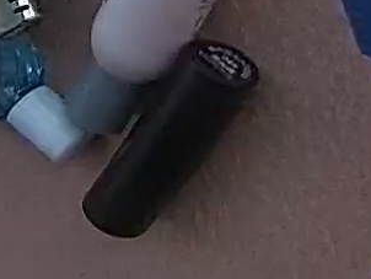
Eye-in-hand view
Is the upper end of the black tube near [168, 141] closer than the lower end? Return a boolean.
true
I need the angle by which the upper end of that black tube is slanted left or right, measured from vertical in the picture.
right by 34 degrees
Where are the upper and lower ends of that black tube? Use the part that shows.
[229, 44] and [102, 233]
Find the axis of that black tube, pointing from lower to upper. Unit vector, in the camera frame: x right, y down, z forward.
[0.43, -0.72, -0.54]
